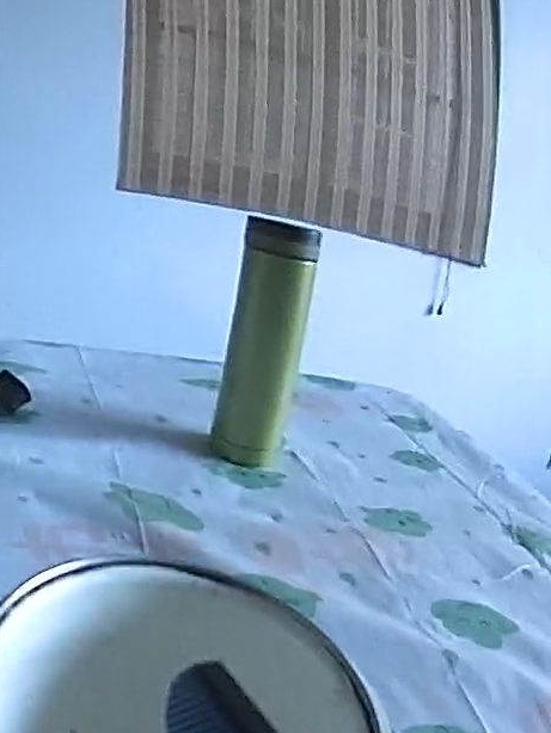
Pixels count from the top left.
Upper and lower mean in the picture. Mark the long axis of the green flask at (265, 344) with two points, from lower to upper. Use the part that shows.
(242, 467) and (280, 221)

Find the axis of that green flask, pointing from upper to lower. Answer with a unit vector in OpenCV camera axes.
[-0.19, 0.96, 0.20]

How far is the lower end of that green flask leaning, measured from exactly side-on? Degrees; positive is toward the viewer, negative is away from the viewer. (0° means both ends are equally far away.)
-10

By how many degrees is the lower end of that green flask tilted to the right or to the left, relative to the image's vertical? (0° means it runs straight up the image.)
Left by 9°.

